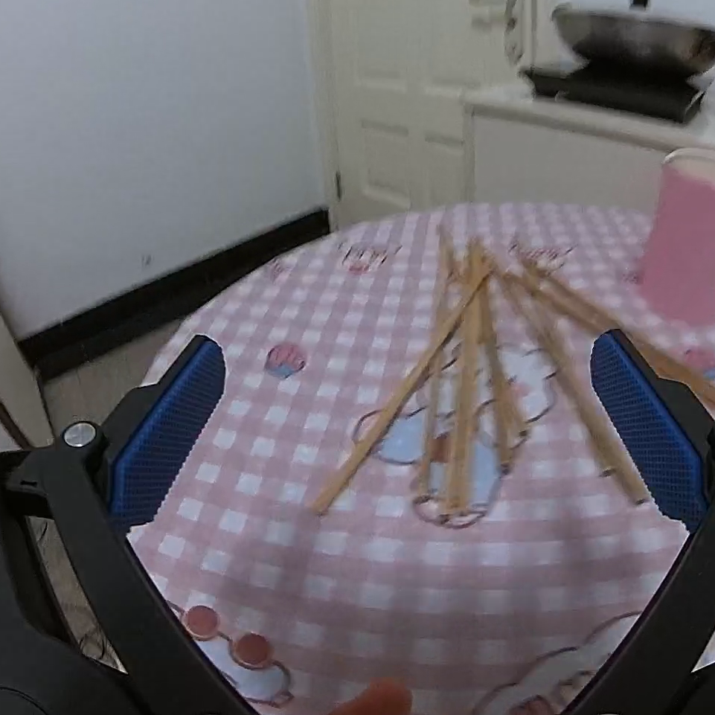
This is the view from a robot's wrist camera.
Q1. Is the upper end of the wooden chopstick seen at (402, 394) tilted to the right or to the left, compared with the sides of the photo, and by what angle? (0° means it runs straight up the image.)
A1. Right by 35 degrees

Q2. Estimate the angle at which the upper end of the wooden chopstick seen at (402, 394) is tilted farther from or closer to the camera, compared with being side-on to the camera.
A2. Farther by 36 degrees

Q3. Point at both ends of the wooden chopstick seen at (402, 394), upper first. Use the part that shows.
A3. (485, 270) and (314, 512)

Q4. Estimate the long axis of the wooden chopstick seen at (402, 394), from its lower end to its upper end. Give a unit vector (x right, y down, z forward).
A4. [0.54, -0.64, 0.54]

